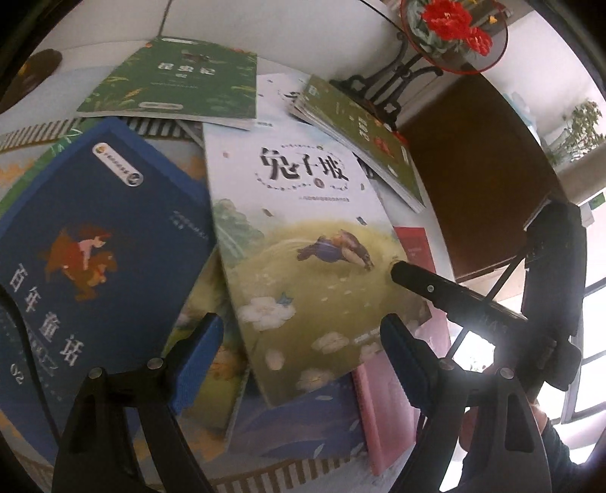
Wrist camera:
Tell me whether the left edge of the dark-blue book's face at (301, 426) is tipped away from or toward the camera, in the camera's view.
Toward
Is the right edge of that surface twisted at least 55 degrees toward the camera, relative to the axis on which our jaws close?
No
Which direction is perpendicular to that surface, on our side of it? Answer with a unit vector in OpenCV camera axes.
[0.54, -0.32, -0.78]
